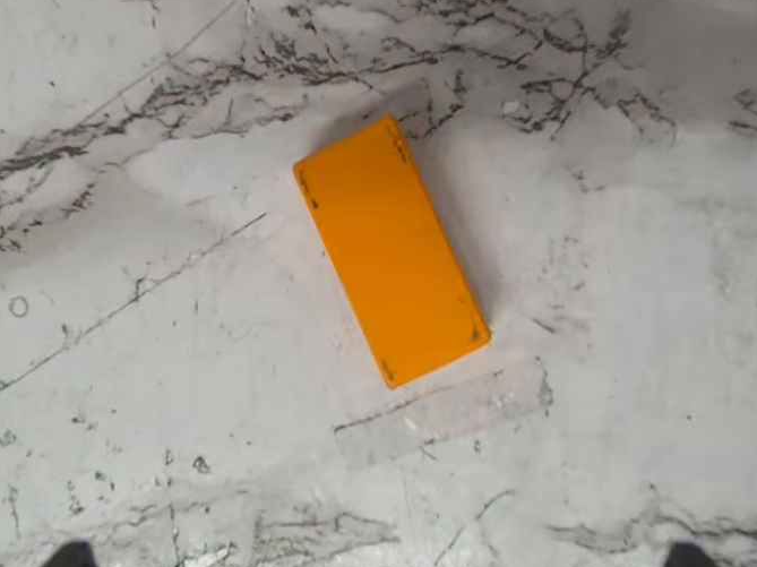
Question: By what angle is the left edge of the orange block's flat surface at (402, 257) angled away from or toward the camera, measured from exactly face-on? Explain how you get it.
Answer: Normal (right, down, forward): (-0.11, 0.16, -0.98)
Result: away by 4°

